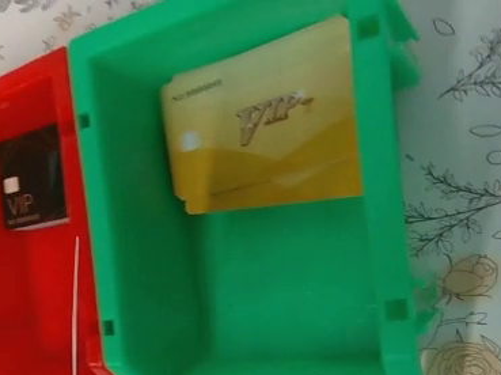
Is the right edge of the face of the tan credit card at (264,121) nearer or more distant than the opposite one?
nearer
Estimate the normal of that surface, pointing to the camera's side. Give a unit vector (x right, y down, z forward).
x=-0.37, y=-0.02, z=-0.93
